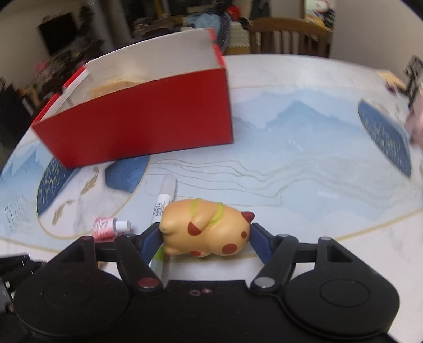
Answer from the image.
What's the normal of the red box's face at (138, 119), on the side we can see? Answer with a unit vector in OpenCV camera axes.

x=0.06, y=0.83, z=-0.56

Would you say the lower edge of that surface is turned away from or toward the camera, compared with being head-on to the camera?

Away

